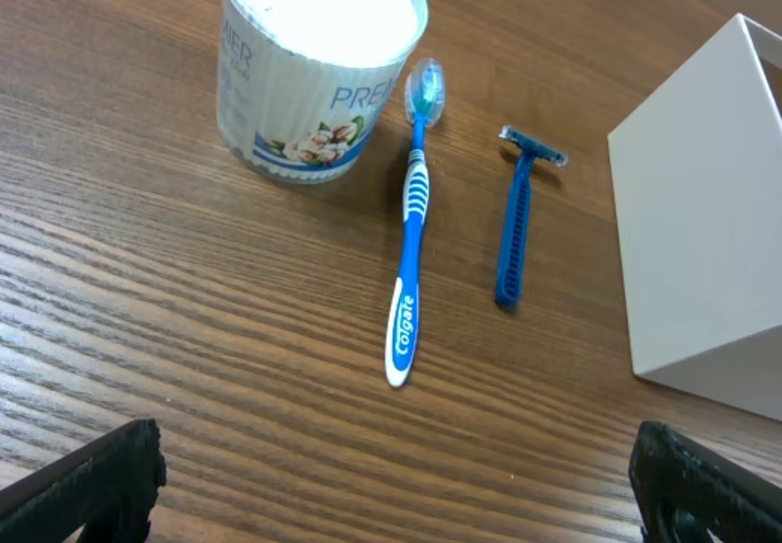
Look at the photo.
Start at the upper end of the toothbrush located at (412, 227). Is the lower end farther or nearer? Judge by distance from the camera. nearer
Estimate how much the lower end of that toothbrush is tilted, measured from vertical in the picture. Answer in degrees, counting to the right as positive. -5
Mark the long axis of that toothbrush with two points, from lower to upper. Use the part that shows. (397, 387) and (428, 59)
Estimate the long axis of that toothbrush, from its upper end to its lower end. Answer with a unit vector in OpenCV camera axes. (-0.10, 0.87, -0.49)
